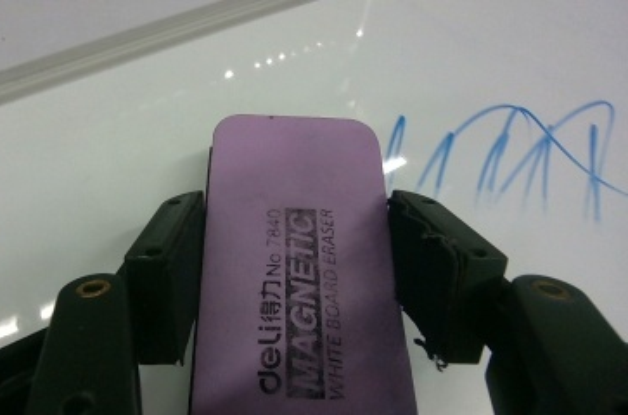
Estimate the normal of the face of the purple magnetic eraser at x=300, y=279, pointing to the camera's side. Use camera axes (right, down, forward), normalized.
(0.17, -0.44, -0.88)
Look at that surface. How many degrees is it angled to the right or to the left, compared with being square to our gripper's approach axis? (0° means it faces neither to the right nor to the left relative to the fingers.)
to the right by 4 degrees
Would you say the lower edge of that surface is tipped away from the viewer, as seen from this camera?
no
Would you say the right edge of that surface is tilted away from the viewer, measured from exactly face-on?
yes
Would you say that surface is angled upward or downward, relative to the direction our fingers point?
upward
